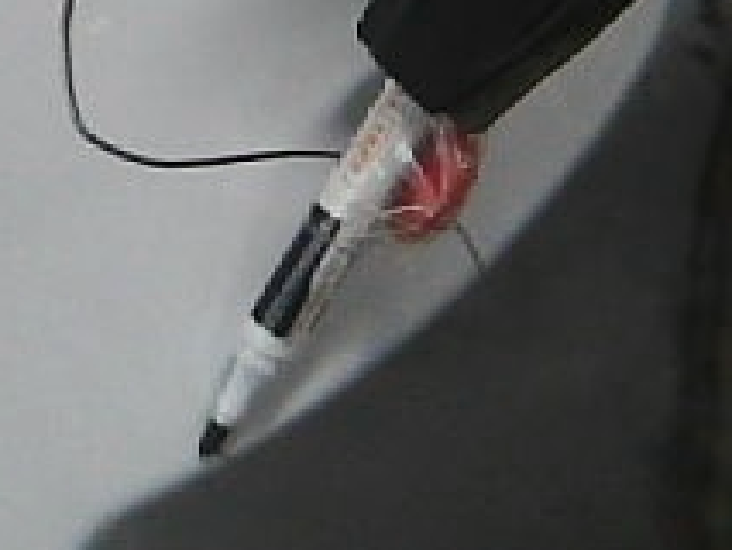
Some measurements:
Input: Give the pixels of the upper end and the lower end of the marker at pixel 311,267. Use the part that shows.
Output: 415,95 and 199,454
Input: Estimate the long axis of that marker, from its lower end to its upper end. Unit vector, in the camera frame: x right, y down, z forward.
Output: [0.46, -0.79, -0.41]
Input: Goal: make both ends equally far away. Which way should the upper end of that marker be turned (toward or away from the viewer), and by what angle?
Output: Turn it away from the viewer by 25°
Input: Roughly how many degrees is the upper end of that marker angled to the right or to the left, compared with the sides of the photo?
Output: Right by 31°
